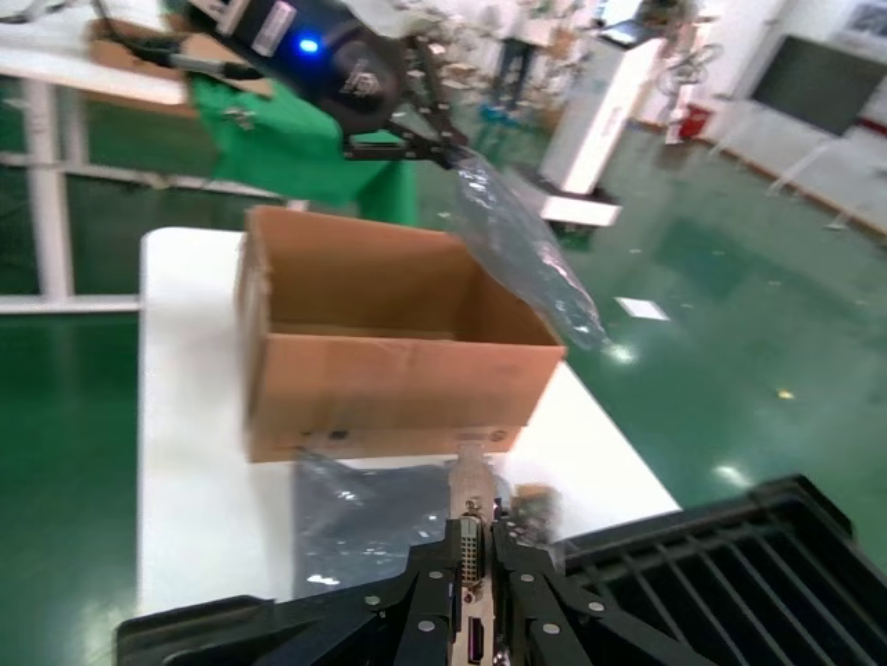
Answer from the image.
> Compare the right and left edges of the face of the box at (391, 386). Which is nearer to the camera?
left
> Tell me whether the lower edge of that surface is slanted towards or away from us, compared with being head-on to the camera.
away
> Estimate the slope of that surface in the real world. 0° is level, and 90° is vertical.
90°
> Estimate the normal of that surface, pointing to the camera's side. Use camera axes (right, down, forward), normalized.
(0.31, 0.62, -0.72)
